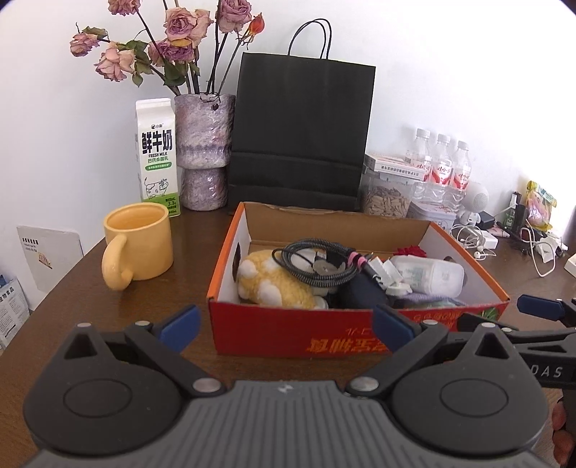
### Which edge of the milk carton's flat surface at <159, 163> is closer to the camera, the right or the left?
left

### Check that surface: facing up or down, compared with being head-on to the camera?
down

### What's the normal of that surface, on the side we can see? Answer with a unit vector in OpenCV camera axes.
x=0.60, y=0.39, z=-0.70

